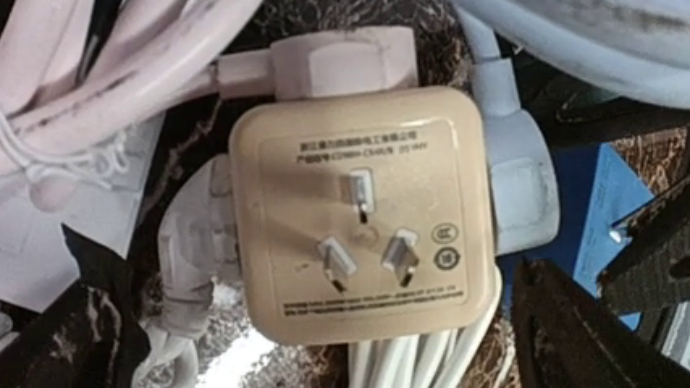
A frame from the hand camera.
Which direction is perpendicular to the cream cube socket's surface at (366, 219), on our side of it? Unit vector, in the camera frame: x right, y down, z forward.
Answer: [-0.02, 0.16, -0.99]
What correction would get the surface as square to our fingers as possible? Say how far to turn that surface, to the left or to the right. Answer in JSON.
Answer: {"turn": "right", "degrees": 3}
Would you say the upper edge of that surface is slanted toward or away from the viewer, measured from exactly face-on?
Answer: toward
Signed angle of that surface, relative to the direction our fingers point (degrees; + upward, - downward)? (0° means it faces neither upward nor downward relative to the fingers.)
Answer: 34
